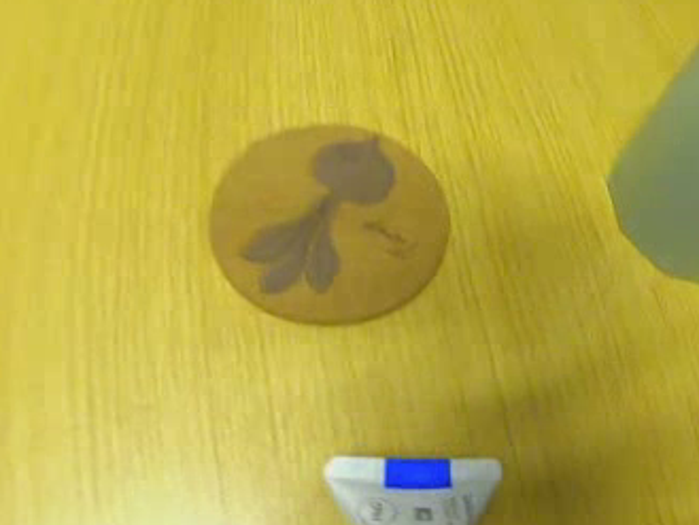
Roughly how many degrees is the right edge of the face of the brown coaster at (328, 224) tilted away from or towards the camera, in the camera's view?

away from the camera by 6°

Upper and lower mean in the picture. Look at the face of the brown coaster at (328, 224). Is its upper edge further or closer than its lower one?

further

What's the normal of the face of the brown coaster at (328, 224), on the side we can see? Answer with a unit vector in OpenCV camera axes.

[0.11, -0.47, -0.87]

